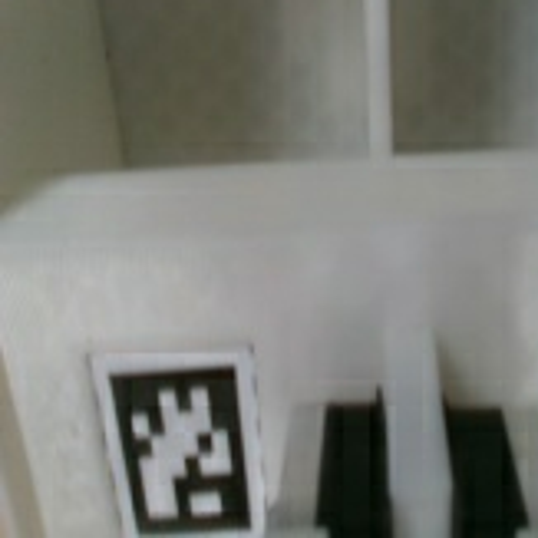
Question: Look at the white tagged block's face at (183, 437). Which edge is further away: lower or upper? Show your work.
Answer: Normal (right, down, forward): (-0.17, 0.51, -0.85)
Result: lower

